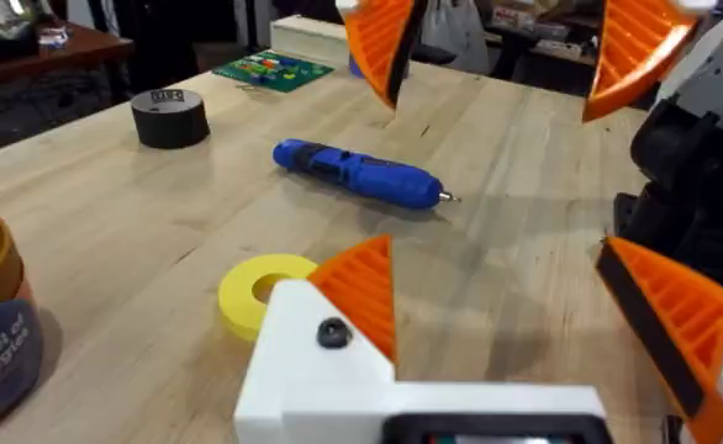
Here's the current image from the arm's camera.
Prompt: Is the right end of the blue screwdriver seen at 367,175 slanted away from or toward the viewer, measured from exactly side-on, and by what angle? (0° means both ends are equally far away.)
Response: Toward by 22°

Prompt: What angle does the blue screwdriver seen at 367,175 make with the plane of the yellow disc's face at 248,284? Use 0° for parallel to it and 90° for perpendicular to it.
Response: 1°

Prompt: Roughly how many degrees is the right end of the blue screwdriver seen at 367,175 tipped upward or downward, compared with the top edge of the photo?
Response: Down by 16°

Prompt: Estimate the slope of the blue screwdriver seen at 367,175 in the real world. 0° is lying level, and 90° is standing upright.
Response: 1°

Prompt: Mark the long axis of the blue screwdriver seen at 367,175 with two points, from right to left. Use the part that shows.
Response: 457,202 and 274,147

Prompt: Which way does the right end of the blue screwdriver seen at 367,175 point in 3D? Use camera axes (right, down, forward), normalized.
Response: (0.89, 0.29, -0.35)

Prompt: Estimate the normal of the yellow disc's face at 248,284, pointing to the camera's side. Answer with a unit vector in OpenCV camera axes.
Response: (0.05, -0.81, -0.59)

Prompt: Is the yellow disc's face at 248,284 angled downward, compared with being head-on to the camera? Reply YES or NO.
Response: NO

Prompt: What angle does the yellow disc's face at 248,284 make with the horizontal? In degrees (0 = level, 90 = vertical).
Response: 1°

